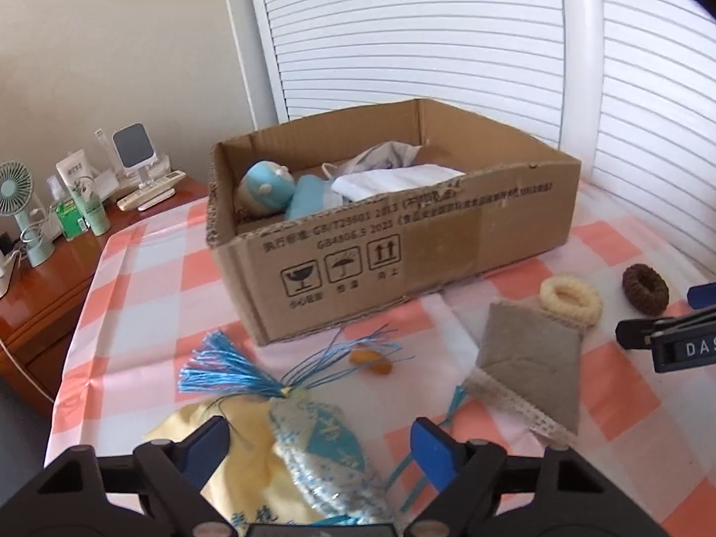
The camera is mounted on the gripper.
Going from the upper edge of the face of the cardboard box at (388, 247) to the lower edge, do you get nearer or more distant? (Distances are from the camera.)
More distant

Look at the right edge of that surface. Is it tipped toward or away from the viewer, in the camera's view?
Away from the viewer

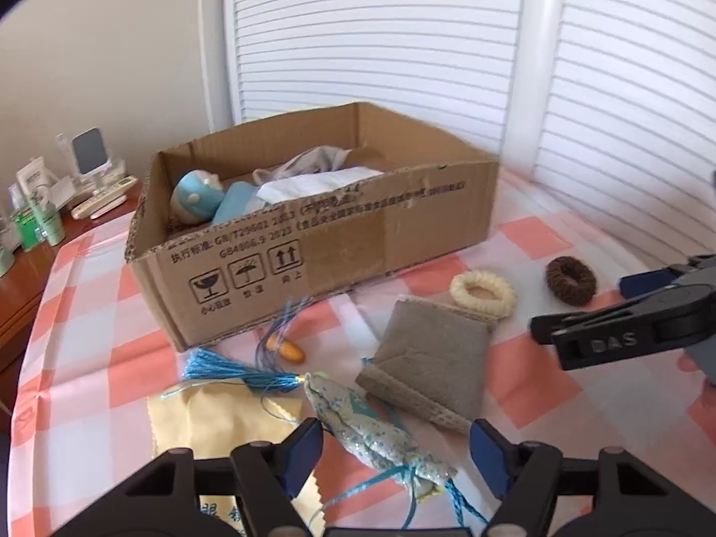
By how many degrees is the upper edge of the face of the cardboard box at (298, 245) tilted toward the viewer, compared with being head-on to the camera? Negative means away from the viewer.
30

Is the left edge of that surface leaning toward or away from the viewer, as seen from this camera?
Toward the viewer

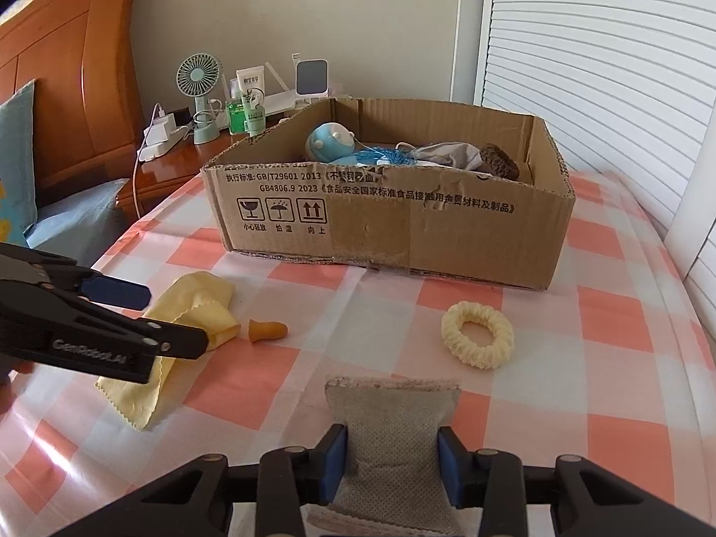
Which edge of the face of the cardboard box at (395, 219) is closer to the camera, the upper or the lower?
The upper edge

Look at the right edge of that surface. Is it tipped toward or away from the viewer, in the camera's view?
Toward the viewer

